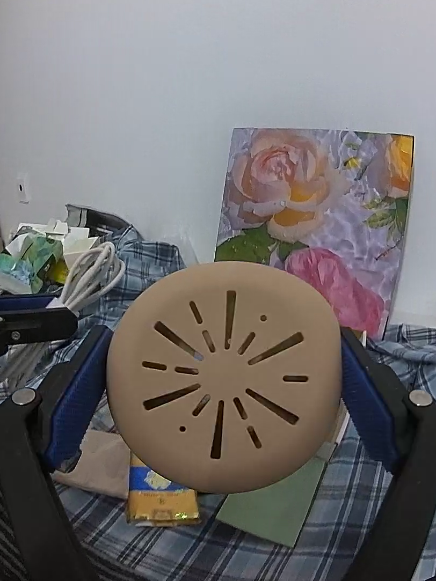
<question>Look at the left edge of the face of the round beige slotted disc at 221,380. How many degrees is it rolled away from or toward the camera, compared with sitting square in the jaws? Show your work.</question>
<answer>Normal (right, down, forward): x=-0.09, y=-0.29, z=-0.95
Line between the fingertips: x=1.00, y=0.00, z=0.00
Result: away from the camera by 5°</answer>
